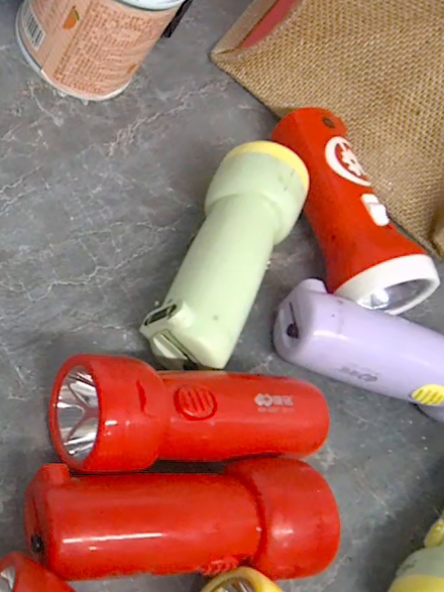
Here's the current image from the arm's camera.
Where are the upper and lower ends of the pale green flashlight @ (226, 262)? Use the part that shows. (279, 144) and (177, 371)
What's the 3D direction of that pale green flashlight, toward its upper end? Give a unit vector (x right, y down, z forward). (0.31, -0.72, 0.62)
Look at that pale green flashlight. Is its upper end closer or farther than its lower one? Farther
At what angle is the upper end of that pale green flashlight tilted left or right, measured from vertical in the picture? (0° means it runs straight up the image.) 24 deg right
